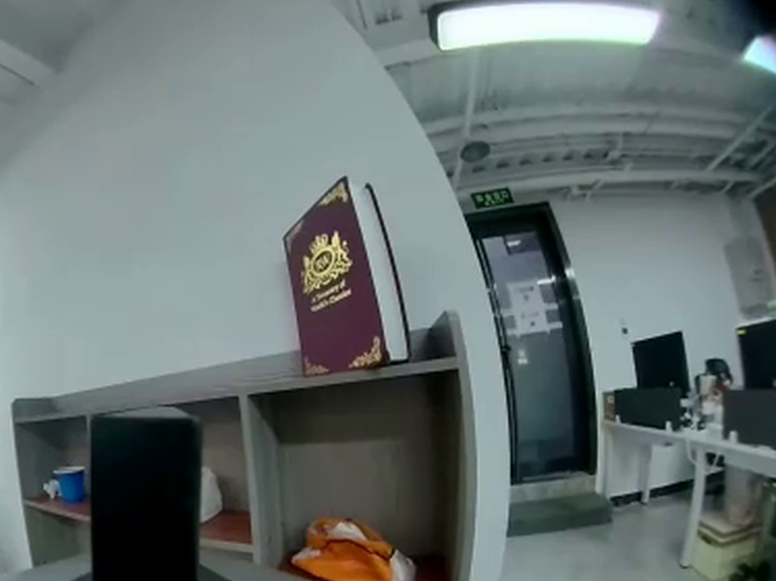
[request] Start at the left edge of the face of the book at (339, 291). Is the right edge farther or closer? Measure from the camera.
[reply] closer
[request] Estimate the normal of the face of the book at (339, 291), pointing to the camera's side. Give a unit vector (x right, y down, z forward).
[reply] [-0.65, -0.09, -0.75]
